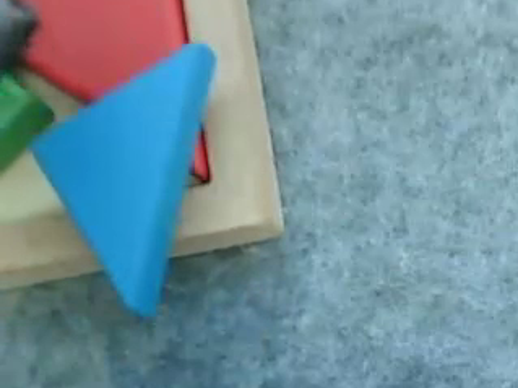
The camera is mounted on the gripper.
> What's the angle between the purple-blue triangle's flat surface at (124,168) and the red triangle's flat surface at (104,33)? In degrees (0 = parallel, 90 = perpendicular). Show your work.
Normal (right, down, forward): [-0.39, -0.37, -0.84]
Other normal: [-0.28, -0.34, -0.90]
Result: 7°
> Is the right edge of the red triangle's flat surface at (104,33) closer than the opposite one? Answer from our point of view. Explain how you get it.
Normal (right, down, forward): [-0.28, -0.34, -0.90]
Result: yes
